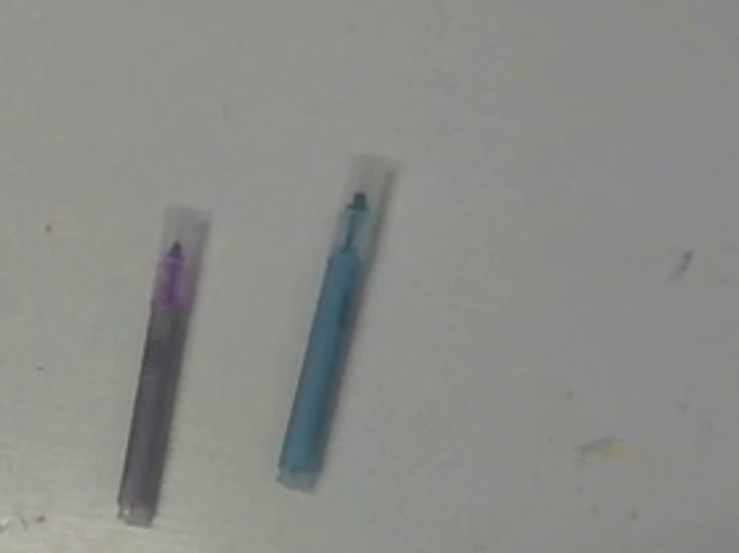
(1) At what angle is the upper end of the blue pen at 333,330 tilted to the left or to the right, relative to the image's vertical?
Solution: to the right by 14°
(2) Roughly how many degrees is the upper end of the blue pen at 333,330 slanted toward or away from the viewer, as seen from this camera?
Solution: away from the viewer by 24°
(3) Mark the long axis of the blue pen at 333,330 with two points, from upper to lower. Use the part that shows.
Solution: 375,158 and 294,488
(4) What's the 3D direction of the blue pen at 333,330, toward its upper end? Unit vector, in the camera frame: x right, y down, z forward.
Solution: [0.16, -0.89, 0.44]
